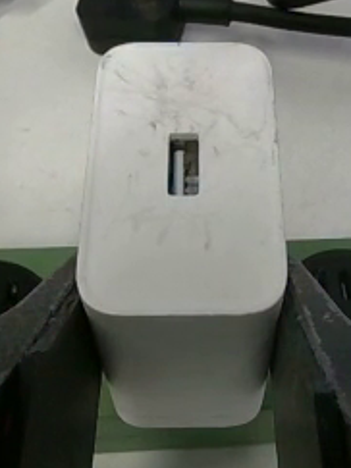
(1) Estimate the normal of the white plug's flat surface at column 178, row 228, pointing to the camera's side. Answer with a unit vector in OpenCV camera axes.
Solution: x=-0.01, y=-0.50, z=-0.86
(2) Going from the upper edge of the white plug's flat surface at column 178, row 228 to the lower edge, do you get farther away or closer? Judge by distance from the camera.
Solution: Closer.
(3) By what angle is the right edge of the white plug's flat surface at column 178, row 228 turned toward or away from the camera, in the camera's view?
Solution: 0°.
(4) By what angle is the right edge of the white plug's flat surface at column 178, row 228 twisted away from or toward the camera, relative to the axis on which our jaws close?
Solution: Away by 3°.
